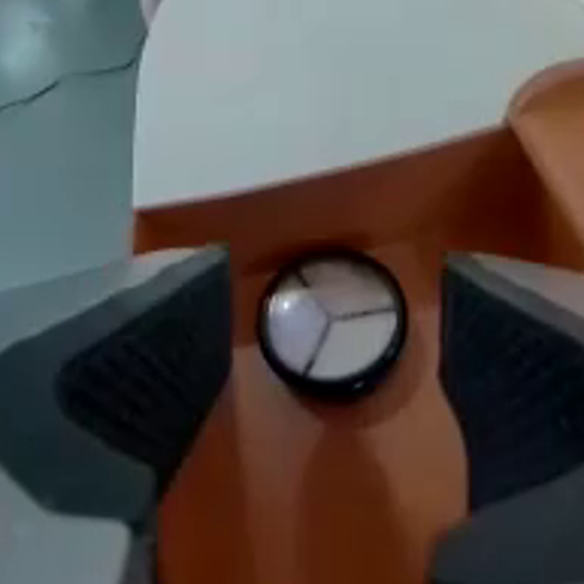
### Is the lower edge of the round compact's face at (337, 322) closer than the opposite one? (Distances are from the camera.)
yes

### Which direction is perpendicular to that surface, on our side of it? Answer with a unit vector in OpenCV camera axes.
[-0.15, -0.35, -0.92]

